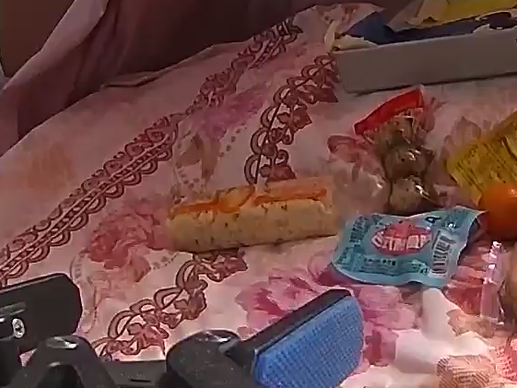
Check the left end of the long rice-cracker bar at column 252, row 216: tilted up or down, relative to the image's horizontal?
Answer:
down
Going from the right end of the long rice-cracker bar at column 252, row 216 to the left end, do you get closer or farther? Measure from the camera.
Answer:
farther
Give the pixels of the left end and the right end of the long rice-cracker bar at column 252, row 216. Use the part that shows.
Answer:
column 165, row 231 and column 341, row 202
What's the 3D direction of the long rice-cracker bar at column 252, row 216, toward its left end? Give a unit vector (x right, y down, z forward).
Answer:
[-0.94, 0.16, 0.31]
